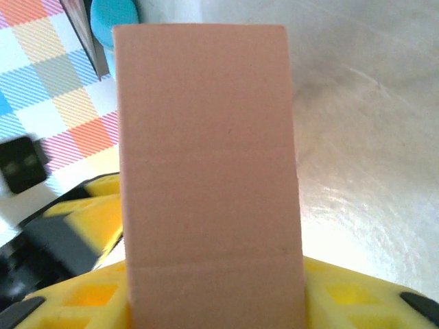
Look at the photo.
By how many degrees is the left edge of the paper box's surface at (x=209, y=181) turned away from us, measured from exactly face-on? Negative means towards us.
-3
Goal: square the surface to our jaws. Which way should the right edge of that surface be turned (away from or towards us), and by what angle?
turn it 5° towards us
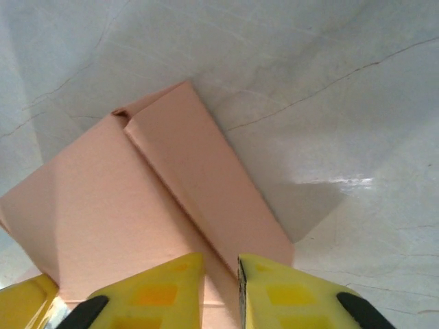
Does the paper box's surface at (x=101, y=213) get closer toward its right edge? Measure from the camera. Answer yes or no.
yes
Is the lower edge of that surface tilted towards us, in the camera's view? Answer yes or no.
no
